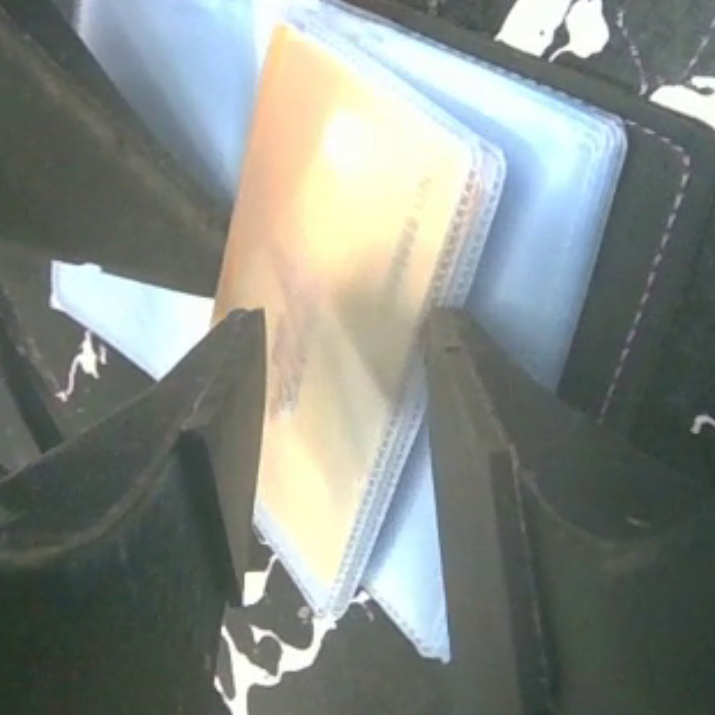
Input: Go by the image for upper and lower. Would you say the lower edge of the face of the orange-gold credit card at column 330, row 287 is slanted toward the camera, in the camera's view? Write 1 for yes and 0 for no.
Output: 0
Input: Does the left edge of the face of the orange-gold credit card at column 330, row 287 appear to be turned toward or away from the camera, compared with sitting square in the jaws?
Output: away from the camera
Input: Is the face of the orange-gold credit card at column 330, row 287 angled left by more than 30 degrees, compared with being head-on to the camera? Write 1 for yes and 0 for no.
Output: 1
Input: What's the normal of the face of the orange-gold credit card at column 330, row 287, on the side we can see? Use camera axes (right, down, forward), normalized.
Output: (-0.75, 0.19, -0.63)
